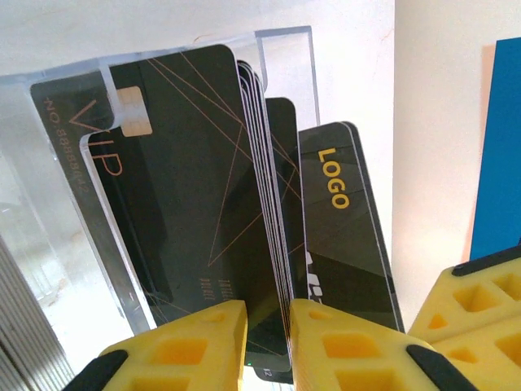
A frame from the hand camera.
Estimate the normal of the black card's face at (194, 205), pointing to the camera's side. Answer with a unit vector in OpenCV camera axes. [-0.29, 0.41, -0.87]
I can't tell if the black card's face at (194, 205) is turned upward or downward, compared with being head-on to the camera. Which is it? down
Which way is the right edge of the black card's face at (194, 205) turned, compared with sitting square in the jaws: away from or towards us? towards
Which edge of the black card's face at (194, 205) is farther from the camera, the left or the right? left
